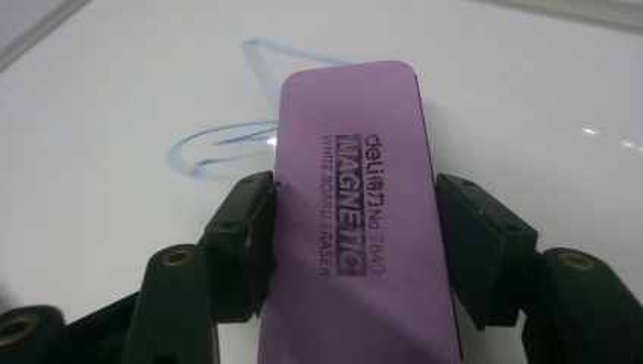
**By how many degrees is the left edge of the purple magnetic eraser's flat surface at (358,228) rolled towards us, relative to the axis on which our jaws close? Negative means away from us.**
-10

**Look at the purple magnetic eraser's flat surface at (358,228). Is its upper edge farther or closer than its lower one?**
Farther.

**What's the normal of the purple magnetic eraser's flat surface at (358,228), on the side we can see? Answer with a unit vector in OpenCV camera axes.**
x=-0.16, y=-0.40, z=-0.90

